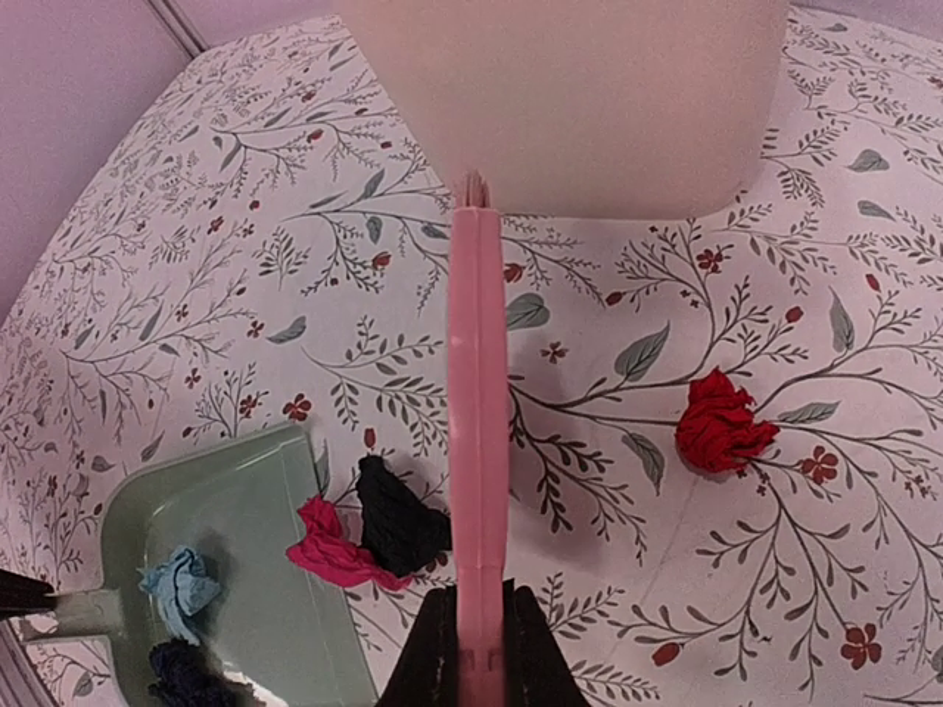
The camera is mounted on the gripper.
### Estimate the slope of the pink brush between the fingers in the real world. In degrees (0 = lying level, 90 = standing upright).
17°

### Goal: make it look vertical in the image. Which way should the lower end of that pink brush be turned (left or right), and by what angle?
Turn it 1° left

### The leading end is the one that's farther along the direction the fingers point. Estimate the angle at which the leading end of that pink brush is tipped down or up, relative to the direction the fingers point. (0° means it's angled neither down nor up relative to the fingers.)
56° up

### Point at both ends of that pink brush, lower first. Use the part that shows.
480,706 and 474,174

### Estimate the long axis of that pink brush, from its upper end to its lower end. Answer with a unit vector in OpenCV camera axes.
[0.01, 0.99, -0.15]

